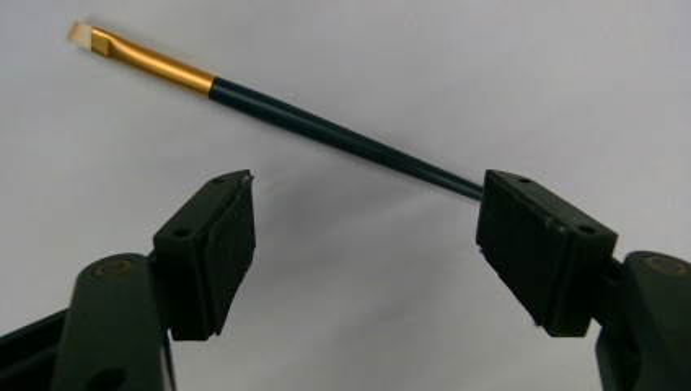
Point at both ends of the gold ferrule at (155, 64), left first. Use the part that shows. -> (89, 37) and (211, 86)
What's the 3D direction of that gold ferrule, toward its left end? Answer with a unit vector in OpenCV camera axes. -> (-0.92, -0.34, -0.20)
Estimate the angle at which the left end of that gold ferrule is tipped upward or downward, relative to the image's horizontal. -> Upward by 22 degrees.
